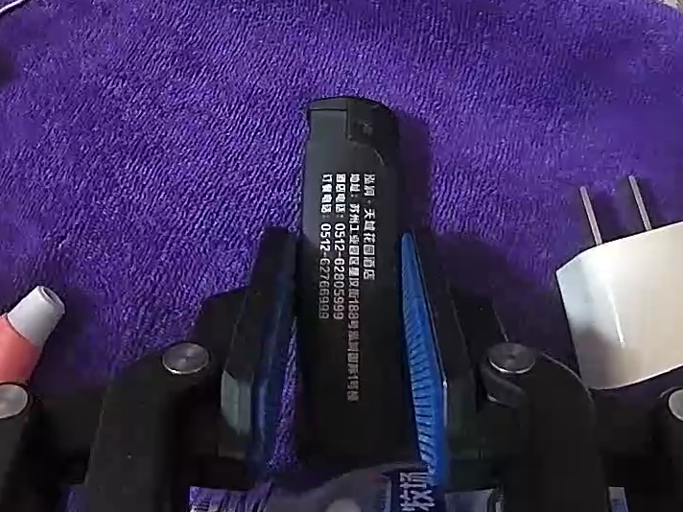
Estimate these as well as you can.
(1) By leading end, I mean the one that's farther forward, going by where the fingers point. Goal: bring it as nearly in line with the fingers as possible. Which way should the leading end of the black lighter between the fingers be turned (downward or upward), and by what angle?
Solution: Turn it 47° downward
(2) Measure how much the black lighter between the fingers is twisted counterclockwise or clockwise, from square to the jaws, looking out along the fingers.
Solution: 1° counterclockwise
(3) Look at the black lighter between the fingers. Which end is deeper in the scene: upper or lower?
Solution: The upper end
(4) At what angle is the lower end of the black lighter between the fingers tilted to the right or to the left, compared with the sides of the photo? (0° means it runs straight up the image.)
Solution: 1° to the right
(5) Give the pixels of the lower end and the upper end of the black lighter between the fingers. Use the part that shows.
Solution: 357,473 and 350,97
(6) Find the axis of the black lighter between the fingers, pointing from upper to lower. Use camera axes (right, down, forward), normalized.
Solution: [0.01, 0.97, -0.22]
